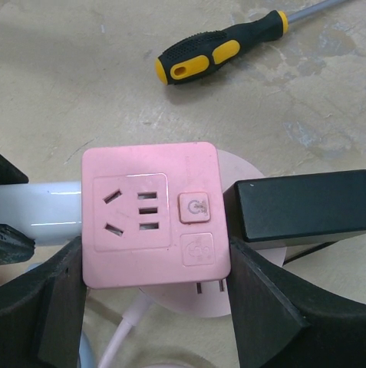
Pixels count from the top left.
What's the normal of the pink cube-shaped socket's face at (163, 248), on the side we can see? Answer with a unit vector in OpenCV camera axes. [0.07, -0.28, -0.96]
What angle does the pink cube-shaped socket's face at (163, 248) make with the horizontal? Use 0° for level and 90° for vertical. 13°
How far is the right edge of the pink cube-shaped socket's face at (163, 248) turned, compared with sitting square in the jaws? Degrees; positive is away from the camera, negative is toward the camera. 1
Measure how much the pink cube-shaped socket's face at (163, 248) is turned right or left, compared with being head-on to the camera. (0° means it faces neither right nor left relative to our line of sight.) 1° right
